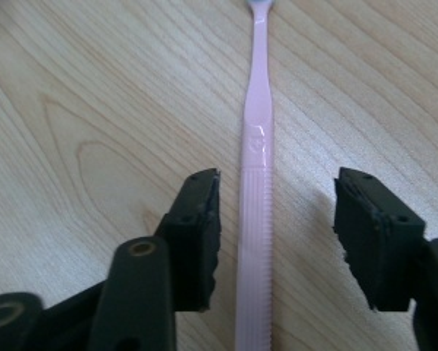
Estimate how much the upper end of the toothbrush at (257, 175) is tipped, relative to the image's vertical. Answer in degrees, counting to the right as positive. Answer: 2
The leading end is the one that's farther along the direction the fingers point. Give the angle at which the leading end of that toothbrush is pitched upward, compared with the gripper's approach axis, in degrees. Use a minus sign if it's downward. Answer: 61
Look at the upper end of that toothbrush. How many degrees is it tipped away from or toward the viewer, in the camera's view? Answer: 14 degrees away.
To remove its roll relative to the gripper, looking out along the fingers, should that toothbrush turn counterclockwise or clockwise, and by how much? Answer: Turn it 2 degrees CCW.
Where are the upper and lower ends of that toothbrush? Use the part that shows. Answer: (262, 0) and (251, 350)
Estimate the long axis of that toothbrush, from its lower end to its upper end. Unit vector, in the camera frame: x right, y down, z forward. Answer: x=0.05, y=-0.98, z=0.19
